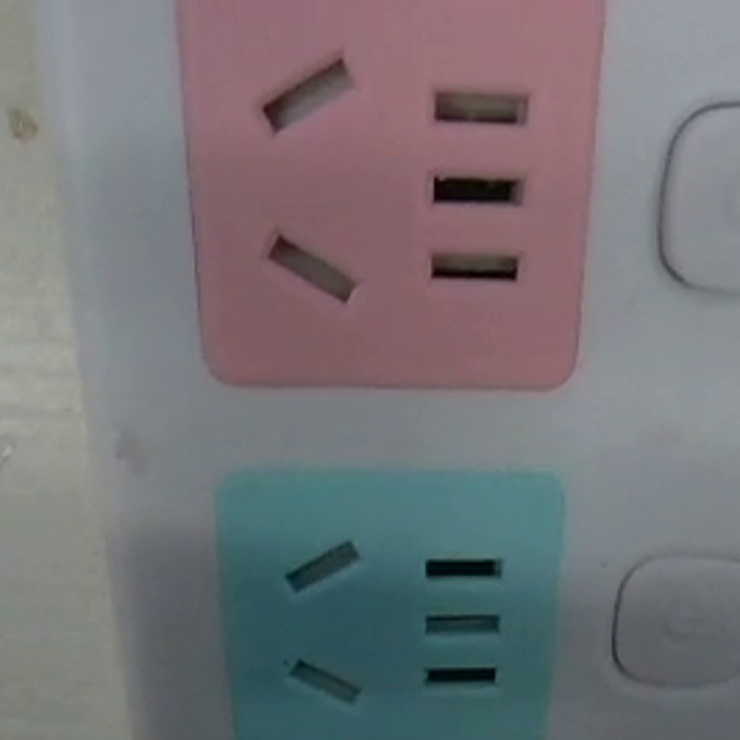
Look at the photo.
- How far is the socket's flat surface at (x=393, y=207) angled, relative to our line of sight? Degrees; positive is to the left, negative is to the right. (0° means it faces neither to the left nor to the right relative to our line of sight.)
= 2
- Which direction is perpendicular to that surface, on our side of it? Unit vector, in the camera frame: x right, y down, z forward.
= x=-0.05, y=0.24, z=-0.97
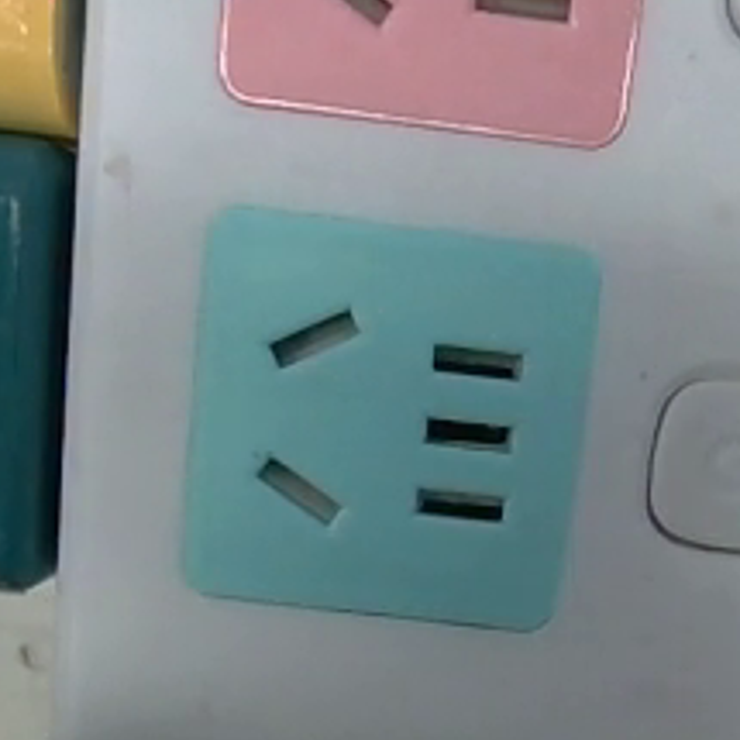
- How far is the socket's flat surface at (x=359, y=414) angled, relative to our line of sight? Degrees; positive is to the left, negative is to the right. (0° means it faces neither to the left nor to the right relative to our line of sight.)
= 6
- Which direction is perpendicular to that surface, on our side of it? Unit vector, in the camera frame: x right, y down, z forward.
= x=-0.09, y=0.09, z=-0.99
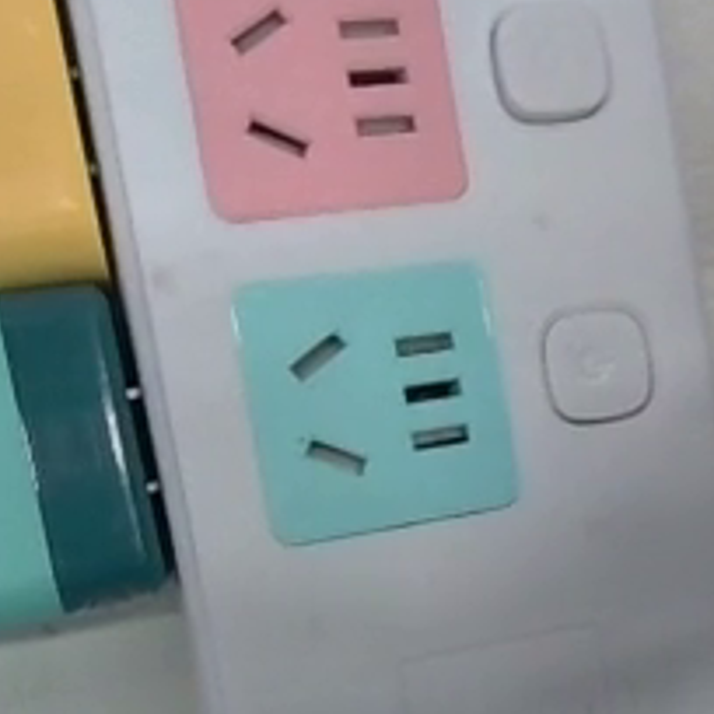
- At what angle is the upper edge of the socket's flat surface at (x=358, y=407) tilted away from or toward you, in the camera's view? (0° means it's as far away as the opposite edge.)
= Away from me by 5°
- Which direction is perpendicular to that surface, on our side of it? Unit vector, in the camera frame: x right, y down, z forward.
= x=0.15, y=-0.12, z=-0.98
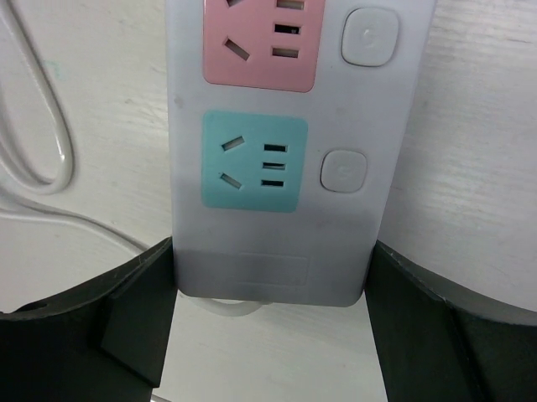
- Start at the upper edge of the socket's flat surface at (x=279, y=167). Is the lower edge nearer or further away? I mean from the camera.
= Further away
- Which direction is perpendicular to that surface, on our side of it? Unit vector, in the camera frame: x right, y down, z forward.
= x=-0.05, y=0.37, z=-0.93
